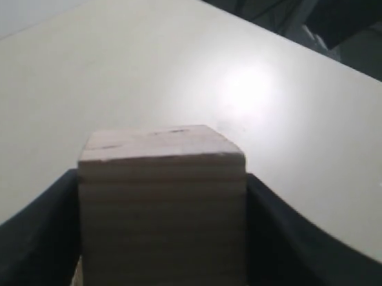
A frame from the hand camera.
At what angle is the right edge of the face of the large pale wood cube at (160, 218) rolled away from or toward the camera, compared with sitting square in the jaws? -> 6° away
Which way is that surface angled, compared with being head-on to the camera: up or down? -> Down
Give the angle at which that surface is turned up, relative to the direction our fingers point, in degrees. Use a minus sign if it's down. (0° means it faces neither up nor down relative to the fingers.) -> 15
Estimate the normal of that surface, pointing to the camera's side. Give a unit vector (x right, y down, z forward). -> [0.19, 0.20, -0.96]
